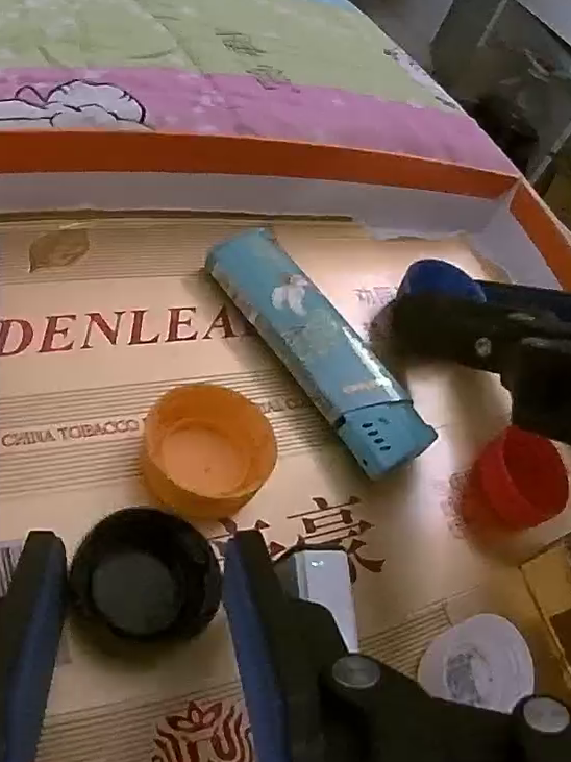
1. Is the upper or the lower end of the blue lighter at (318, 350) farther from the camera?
upper
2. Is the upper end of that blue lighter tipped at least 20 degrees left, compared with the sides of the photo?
yes
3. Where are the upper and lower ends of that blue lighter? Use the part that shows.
(222, 239) and (409, 464)
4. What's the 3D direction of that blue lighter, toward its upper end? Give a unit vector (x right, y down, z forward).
(-0.60, -0.75, 0.29)
